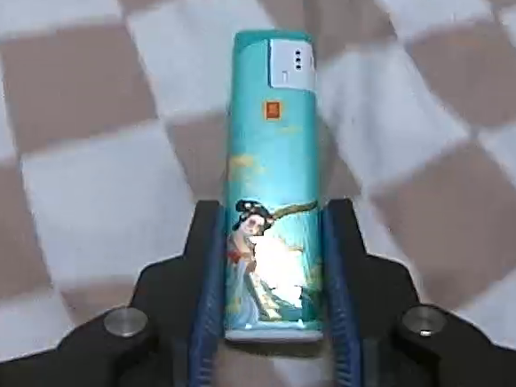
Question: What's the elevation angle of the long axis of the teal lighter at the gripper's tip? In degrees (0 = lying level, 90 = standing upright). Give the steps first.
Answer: Ends: lower (274, 341); upper (274, 30)
Axis, upper to lower (right, down, forward): (-0.02, 0.94, -0.34)
Up: (0.10, -0.33, -0.94)
Result: 1 degree

